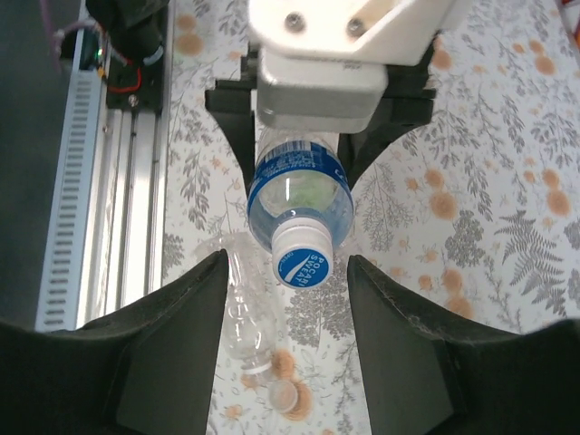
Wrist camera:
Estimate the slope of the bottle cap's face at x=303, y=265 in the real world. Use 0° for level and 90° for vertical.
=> 50 degrees
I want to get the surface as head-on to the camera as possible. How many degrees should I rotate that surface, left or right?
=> turn it left by 2 degrees
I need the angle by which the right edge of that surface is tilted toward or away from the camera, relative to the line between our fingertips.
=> away by 1 degree
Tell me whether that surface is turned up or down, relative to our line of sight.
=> down
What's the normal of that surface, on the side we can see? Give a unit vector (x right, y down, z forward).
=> [0.00, 0.53, -0.85]
